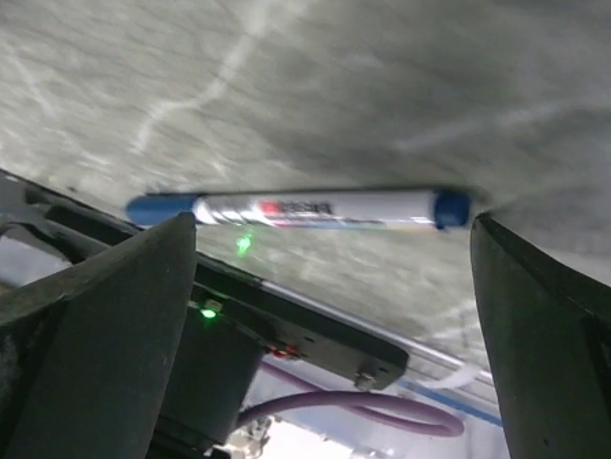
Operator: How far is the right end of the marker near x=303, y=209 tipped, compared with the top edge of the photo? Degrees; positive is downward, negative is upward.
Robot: 1
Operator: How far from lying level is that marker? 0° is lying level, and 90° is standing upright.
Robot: 1 degree.
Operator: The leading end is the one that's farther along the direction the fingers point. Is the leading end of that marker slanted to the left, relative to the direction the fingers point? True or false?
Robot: True.
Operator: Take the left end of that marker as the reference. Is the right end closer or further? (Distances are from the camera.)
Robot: Closer.
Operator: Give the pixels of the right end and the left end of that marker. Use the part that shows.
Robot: x=471, y=212 and x=126, y=206
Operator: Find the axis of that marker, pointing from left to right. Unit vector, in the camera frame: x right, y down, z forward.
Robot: x=0.75, y=0.04, z=-0.65
